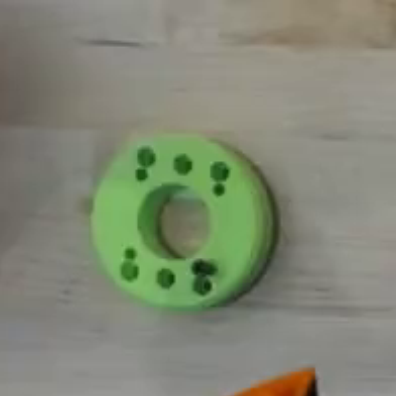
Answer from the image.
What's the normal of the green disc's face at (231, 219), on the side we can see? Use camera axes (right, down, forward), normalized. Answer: (-0.43, -0.11, -0.90)
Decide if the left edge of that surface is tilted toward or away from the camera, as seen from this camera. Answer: Away from the camera
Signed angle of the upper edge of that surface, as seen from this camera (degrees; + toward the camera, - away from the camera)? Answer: -5
